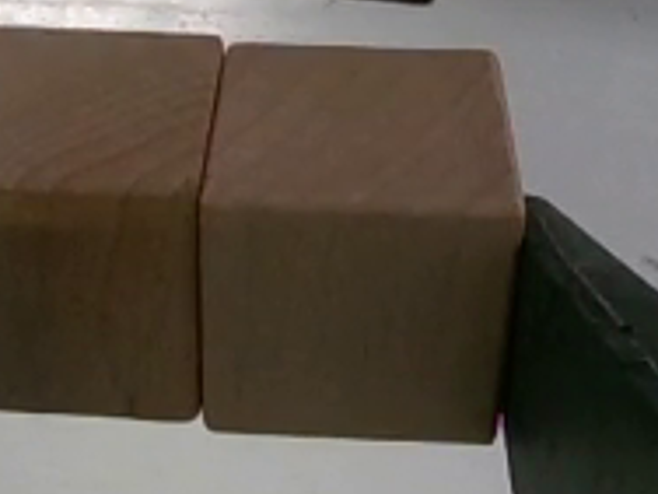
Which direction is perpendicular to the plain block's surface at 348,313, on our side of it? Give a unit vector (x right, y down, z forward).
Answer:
(-0.04, 0.57, -0.82)
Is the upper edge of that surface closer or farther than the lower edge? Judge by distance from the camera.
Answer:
Closer.
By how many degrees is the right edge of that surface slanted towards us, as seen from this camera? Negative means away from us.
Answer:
2
